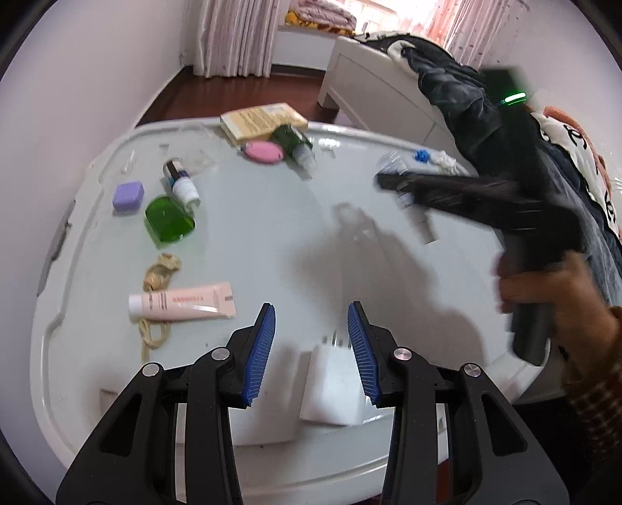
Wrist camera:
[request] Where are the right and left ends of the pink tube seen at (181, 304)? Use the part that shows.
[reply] (234, 298) and (129, 309)
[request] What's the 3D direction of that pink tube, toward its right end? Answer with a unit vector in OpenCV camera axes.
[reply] x=0.80, y=-0.04, z=0.59
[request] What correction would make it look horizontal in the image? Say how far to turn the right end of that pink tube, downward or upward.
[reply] Turn it 6° downward
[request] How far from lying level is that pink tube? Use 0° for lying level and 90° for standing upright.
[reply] 16°
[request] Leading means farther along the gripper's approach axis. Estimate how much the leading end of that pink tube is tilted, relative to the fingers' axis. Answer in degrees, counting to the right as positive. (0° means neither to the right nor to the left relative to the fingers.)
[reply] 54
